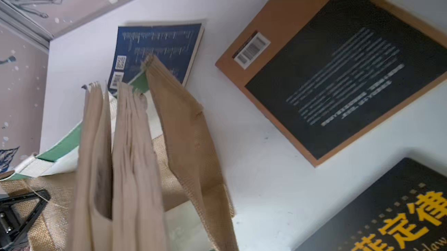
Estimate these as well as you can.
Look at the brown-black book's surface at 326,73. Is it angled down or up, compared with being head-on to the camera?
Up
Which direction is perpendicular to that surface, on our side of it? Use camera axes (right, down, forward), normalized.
[-0.29, -0.24, -0.93]
